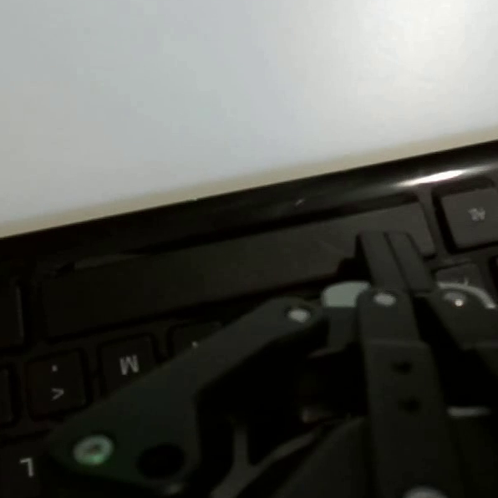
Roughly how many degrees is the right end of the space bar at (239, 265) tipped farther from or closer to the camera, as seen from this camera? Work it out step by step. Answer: Ends: right (425, 214); left (44, 319)
Axis, left to right (right, down, forward): (0.96, -0.26, 0.08)
Result: farther by 4 degrees
